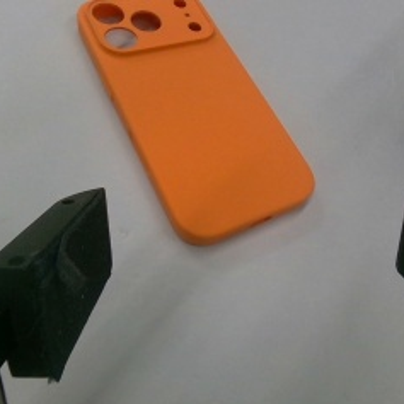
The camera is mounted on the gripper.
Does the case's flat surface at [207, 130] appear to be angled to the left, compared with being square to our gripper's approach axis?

no

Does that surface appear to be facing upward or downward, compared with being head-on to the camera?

upward

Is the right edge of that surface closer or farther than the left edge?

farther

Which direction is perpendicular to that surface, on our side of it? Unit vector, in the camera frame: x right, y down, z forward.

x=0.16, y=-0.45, z=-0.88

